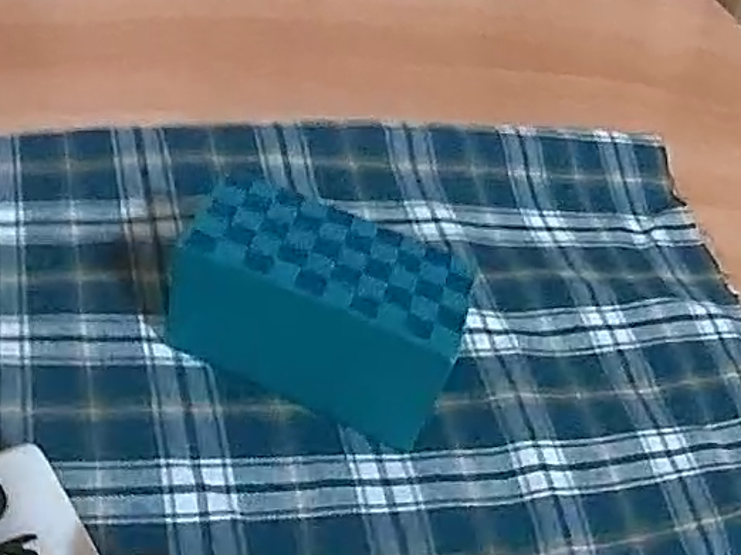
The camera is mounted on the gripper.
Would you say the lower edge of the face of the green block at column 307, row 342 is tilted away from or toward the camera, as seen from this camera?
away from the camera
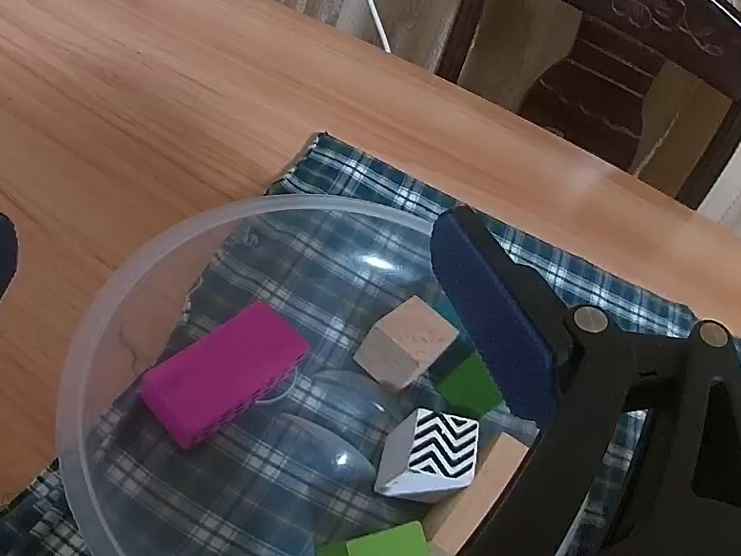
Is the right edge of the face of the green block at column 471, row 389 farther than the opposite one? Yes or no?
no
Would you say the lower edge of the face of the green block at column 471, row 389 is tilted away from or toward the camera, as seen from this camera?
away from the camera
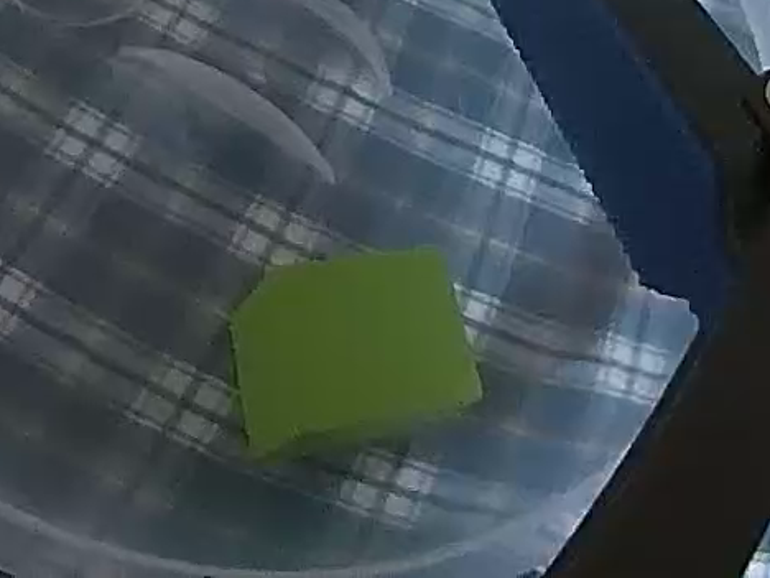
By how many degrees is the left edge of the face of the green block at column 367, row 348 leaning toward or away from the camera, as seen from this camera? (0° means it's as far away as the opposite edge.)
toward the camera by 19°
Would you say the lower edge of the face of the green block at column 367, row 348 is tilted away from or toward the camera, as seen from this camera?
toward the camera
